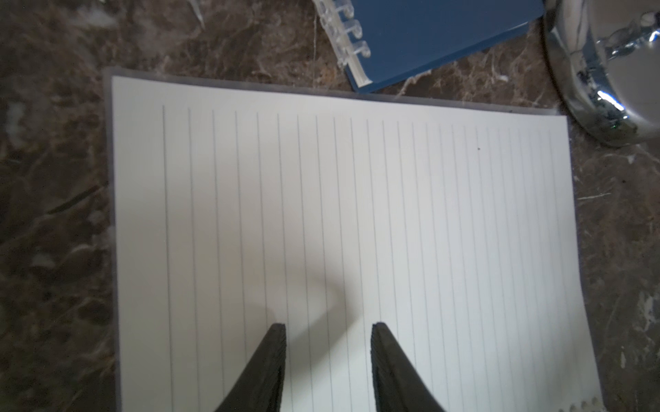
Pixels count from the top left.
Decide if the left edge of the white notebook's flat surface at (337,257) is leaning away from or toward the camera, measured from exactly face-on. toward
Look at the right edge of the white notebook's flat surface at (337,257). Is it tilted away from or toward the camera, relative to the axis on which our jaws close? away
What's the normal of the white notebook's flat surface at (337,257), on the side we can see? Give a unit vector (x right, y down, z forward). [0.29, -0.06, -0.96]
